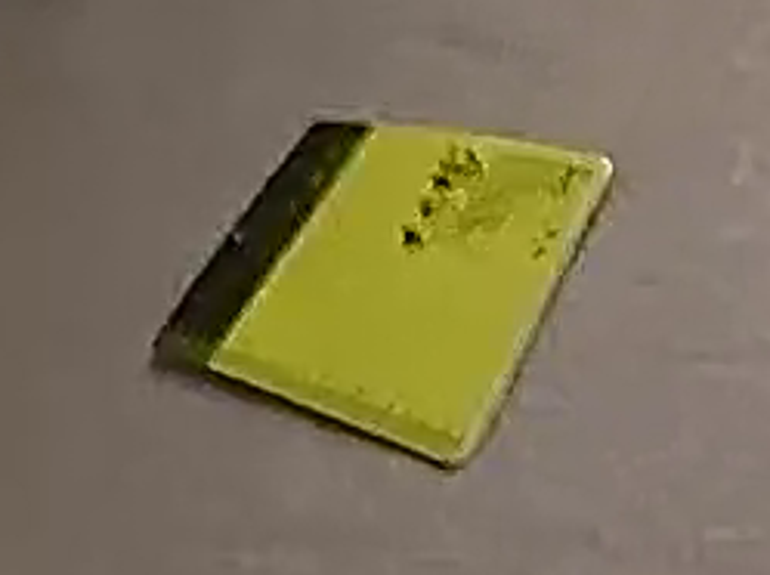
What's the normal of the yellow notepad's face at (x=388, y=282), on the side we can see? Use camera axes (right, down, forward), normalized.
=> (-0.69, -0.52, -0.51)
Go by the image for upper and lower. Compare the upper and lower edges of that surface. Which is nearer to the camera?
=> the lower edge
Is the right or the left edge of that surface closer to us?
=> the right edge
